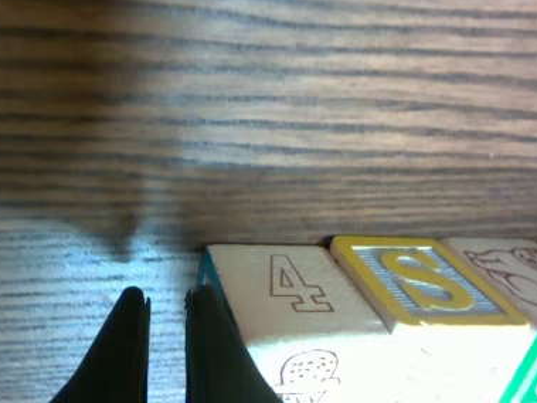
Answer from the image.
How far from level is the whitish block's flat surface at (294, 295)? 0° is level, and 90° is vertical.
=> 90 degrees
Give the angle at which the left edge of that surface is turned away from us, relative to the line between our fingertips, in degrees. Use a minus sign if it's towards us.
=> -5
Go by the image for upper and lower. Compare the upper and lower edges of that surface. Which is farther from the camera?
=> the upper edge
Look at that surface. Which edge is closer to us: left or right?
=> the left edge
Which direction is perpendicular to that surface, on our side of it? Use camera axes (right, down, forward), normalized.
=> x=0.20, y=-0.87, z=-0.46
